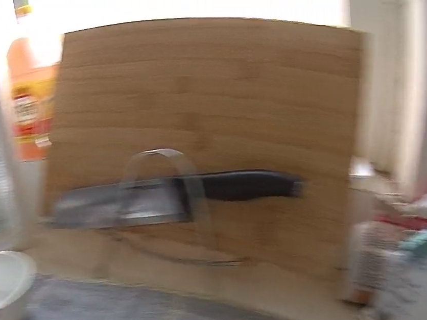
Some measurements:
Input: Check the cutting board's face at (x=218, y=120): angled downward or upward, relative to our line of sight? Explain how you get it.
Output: Normal (right, down, forward): x=-0.32, y=-0.12, z=-0.94
Result: upward
